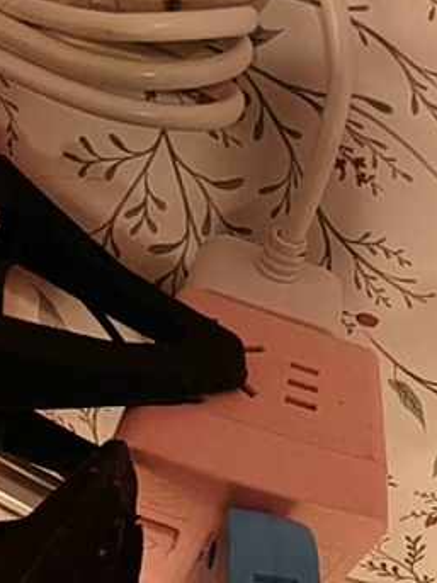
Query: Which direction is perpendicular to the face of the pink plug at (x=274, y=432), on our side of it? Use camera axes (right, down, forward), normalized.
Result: (0.29, -0.76, -0.57)
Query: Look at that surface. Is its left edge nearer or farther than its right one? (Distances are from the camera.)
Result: Nearer.
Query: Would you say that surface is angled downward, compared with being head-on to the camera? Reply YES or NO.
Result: NO
